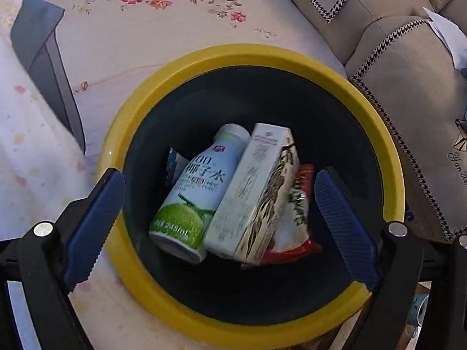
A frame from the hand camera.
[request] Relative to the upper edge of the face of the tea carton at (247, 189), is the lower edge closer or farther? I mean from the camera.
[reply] closer
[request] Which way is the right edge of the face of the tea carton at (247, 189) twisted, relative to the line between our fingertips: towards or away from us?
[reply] towards
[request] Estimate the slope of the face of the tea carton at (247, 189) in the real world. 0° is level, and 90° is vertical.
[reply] 34 degrees
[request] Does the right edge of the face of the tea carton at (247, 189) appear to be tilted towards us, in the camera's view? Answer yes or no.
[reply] yes
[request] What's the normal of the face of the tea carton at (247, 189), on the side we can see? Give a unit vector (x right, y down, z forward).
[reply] [-0.38, -0.41, -0.83]
